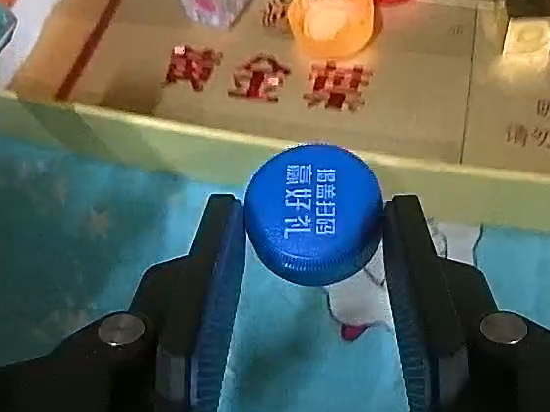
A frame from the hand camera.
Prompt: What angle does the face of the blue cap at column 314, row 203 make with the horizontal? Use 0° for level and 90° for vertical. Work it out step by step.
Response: Normal (right, down, forward): x=-0.11, y=-0.43, z=-0.90
Up: x=-0.15, y=-0.46, z=-0.87
Result: 3 deg

